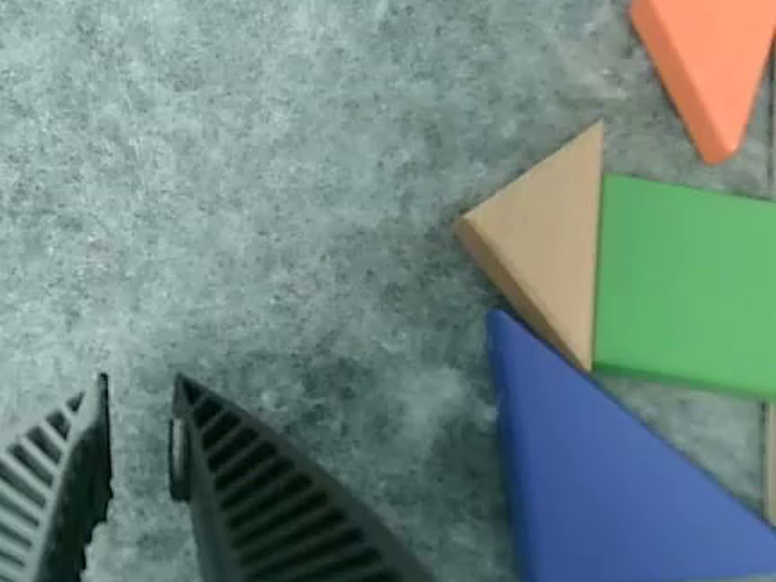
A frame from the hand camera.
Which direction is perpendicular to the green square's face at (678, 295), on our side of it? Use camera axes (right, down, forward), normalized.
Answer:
x=0.21, y=-0.22, z=-0.95
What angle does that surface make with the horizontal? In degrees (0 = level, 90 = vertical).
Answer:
1 deg
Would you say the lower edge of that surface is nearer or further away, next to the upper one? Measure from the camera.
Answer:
nearer
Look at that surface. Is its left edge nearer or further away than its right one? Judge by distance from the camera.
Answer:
nearer
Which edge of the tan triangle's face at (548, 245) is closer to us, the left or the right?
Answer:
left
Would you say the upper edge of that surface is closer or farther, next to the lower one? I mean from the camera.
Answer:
farther
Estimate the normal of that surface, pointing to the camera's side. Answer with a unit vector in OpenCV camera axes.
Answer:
x=0.21, y=-0.24, z=-0.95
